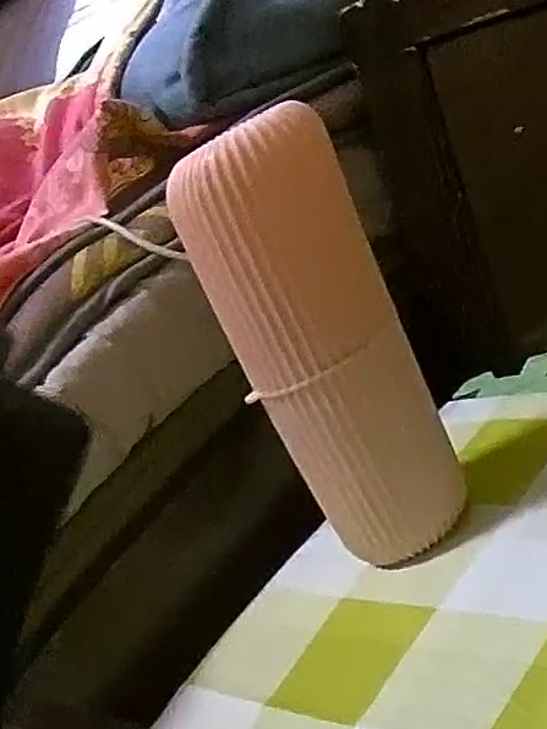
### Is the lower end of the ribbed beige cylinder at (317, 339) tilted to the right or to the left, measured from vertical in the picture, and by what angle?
24° right

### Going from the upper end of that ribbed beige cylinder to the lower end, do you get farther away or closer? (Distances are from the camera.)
Farther away

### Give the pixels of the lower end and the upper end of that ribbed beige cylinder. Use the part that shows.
(422, 551) and (230, 128)

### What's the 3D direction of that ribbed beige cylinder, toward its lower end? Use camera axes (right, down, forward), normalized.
(0.48, 0.83, 0.30)

